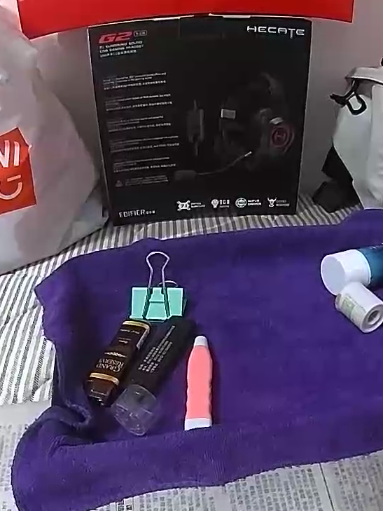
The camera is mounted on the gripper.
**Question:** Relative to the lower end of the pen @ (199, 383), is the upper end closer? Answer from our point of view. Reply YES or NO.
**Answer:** NO

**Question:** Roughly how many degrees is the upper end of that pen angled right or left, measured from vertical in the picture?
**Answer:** 2° right

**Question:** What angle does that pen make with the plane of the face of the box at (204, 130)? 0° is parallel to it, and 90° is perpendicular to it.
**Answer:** 84°

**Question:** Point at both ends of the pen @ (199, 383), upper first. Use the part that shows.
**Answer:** (201, 336) and (198, 430)

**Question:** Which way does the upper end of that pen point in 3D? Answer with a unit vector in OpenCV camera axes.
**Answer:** (0.05, -0.51, 0.86)

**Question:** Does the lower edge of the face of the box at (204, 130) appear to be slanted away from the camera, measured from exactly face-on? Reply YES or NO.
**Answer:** YES

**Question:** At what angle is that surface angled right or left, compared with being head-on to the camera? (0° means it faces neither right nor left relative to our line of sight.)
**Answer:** 5° right

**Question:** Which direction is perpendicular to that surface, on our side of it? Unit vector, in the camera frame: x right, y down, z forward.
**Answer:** (0.06, 0.52, -0.85)

